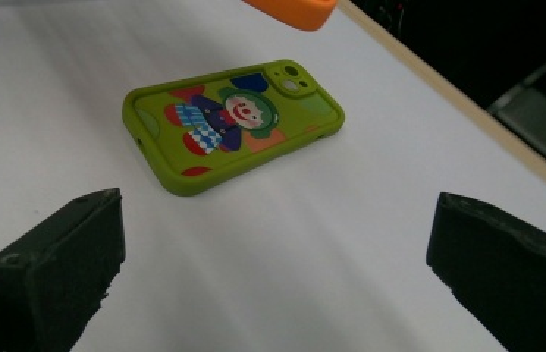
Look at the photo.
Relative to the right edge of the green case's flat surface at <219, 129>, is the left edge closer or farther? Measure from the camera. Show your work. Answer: Normal (right, down, forward): [0.37, -0.56, -0.74]
Result: Closer.
